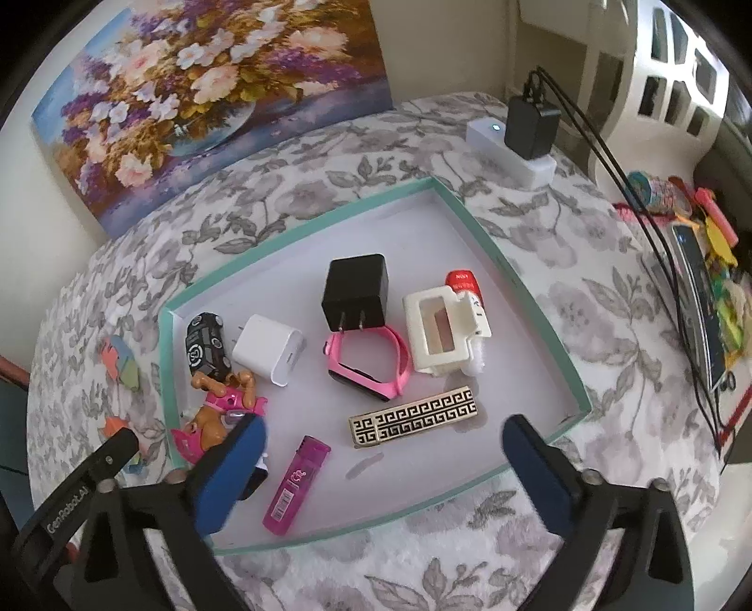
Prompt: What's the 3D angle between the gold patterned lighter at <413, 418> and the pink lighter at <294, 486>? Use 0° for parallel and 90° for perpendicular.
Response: 48°

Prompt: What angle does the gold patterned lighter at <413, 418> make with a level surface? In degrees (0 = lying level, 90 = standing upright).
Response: 1°

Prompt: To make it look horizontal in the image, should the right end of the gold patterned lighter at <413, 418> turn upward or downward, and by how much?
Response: turn it 17° downward

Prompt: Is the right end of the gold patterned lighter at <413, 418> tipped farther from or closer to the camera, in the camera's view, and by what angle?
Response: 1° farther from the camera

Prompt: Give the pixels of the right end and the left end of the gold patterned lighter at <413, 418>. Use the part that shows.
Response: <473, 398> and <351, 435>

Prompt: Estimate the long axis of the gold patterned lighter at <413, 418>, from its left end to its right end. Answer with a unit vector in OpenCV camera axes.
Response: [0.96, -0.28, 0.00]

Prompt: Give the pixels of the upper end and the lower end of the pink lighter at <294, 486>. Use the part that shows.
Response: <318, 440> and <271, 532>

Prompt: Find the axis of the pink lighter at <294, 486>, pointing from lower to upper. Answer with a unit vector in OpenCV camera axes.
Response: [0.45, -0.83, 0.33]

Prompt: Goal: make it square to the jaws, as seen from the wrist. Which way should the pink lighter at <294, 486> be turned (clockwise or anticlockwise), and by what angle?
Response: turn it 30° anticlockwise

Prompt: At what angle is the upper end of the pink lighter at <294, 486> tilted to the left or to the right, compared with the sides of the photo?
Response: 27° to the right

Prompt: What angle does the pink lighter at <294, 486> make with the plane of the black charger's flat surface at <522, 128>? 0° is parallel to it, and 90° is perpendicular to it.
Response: 57°

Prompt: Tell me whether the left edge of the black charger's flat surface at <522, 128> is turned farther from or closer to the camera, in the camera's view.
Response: farther from the camera

